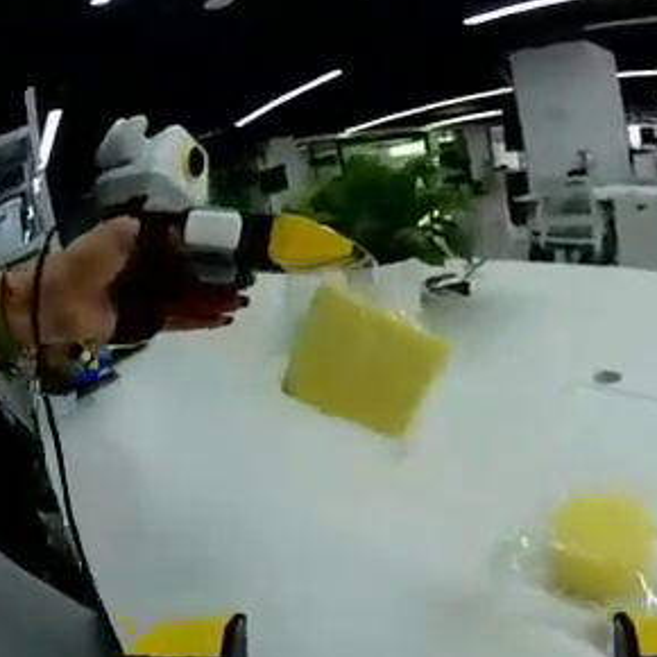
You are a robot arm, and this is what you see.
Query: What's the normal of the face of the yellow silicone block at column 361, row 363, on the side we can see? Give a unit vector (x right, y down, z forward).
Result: x=-0.20, y=-0.17, z=-0.97
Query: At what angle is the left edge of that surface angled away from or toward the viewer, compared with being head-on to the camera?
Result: 8° away
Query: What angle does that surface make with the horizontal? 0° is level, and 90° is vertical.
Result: 62°
